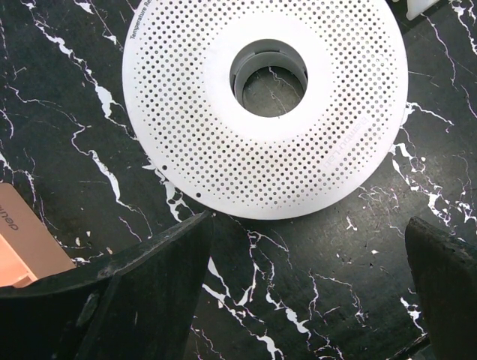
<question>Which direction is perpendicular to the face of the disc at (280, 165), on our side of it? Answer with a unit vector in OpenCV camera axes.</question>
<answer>(-0.15, 0.03, -0.99)</answer>
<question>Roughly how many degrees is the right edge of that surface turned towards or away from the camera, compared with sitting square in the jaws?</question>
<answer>4 degrees away</answer>
